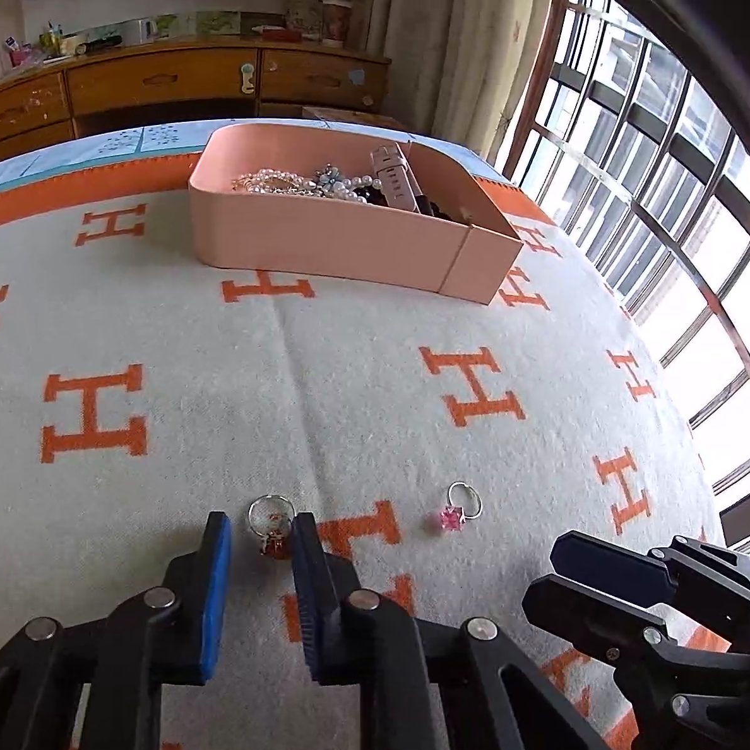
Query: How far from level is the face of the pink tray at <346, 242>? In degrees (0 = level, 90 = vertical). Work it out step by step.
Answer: Normal (right, down, forward): x=0.10, y=0.80, z=-0.59
Up: x=0.29, y=-0.59, z=-0.75
Result: 90 degrees
